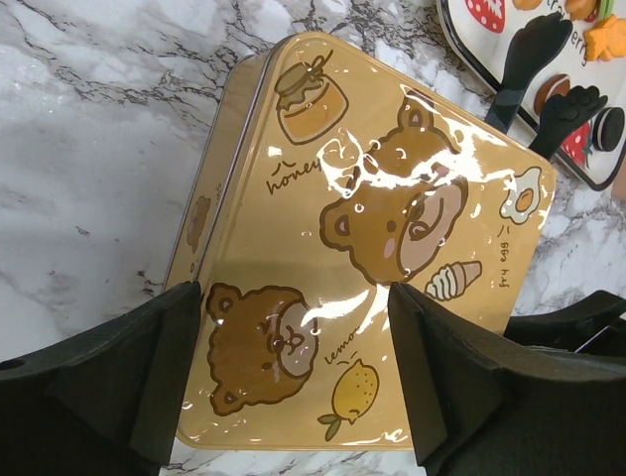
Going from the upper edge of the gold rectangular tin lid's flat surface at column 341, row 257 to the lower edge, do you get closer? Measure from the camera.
No
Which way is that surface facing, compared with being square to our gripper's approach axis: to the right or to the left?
Right
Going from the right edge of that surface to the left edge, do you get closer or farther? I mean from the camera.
Closer
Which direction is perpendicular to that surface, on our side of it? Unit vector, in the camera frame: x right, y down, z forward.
(0.46, 0.23, -0.86)
